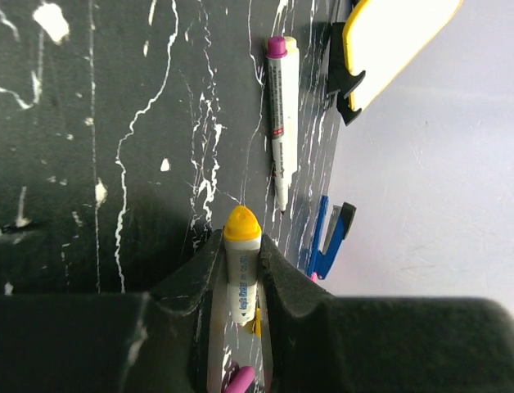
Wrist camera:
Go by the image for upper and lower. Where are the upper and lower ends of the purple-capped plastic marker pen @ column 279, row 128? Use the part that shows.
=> column 276, row 36 and column 282, row 212
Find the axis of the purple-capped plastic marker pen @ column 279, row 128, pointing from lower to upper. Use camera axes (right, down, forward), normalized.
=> x=-0.08, y=-0.68, z=-0.73
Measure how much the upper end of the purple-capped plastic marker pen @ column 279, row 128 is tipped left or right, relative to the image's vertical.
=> 2° left
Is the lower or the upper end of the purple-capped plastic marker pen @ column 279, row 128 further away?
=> lower
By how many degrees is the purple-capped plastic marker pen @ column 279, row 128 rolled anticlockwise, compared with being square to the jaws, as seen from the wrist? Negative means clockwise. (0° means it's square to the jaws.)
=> 6
